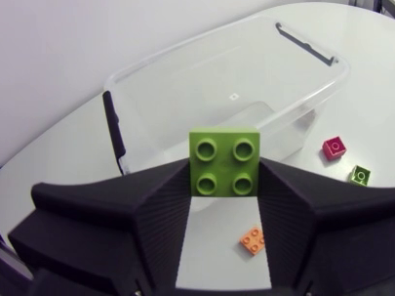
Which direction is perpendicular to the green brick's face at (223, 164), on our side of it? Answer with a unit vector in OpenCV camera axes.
(-0.11, 0.16, -0.98)
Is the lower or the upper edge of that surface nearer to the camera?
upper
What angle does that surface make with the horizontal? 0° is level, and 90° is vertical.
41°
